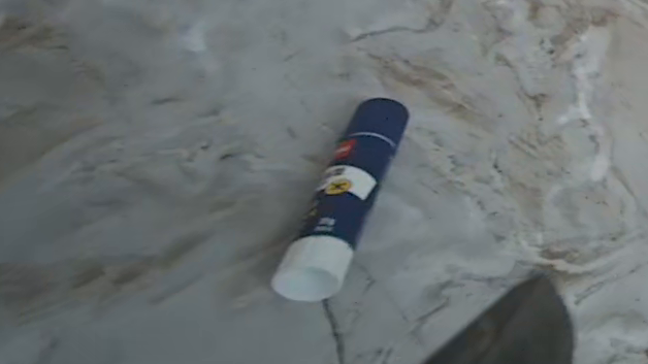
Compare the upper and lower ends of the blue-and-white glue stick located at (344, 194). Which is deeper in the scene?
The upper end.

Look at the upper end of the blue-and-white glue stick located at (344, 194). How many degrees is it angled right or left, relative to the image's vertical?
23° right.

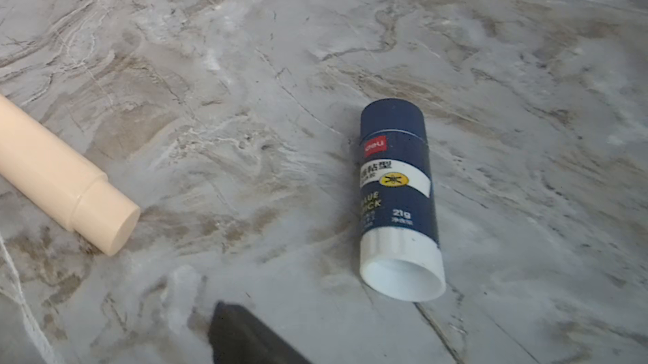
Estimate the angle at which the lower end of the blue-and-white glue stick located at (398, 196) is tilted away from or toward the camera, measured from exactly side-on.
43° toward the camera.

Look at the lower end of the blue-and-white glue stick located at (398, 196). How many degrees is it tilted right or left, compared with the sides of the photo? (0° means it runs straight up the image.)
5° right.

